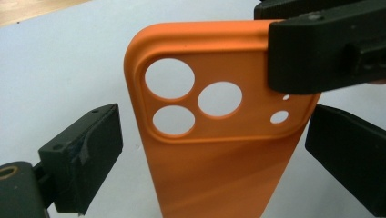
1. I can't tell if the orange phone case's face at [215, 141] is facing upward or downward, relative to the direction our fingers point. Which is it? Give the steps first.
Normal (right, down, forward): x=0.04, y=0.60, z=-0.80
Fingers: x=0.00, y=-0.32, z=0.95
Result: down
